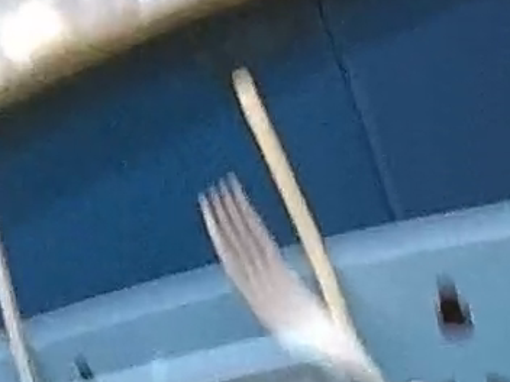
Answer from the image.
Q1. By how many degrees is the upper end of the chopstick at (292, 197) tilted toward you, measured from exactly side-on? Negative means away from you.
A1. -12

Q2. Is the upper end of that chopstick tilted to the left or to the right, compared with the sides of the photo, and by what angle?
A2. left by 23°

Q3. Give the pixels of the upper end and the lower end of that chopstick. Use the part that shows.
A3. (237, 69) and (347, 327)

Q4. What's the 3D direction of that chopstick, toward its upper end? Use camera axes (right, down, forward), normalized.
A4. x=-0.38, y=-0.90, z=0.22

